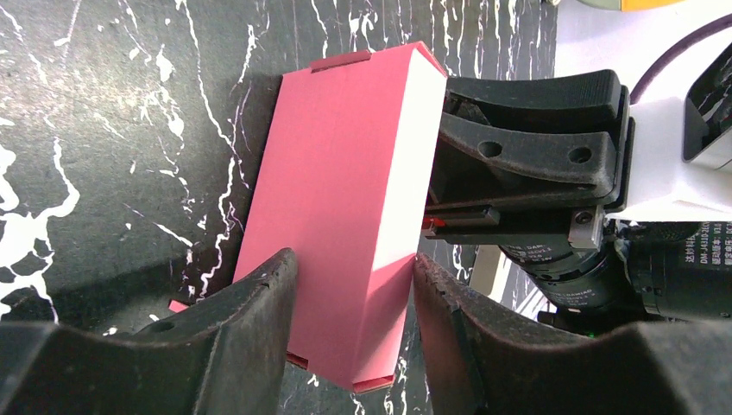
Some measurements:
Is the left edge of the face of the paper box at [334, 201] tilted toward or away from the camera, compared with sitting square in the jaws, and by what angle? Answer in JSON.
{"direction": "away", "degrees": 36}
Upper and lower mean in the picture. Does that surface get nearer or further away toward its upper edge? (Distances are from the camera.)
Further away
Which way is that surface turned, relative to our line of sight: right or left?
Left
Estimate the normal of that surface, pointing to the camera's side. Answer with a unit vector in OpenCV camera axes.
[-0.57, -0.23, -0.79]
